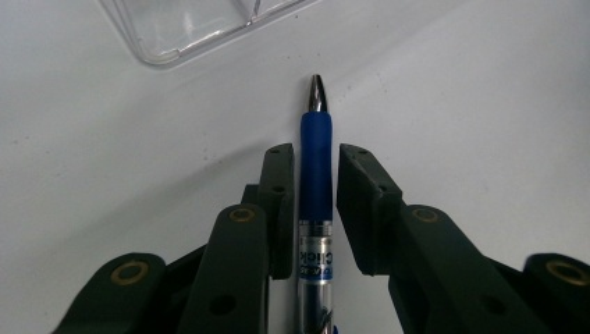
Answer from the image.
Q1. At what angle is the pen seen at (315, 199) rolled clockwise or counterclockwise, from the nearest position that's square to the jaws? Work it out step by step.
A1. Ends: upper (316, 75); lower (314, 333)
Axis, lower to upper (right, down, forward): x=0.02, y=-0.99, z=0.13
Fingers: x=0.00, y=-0.30, z=0.95
Result: CW by 1 degree.

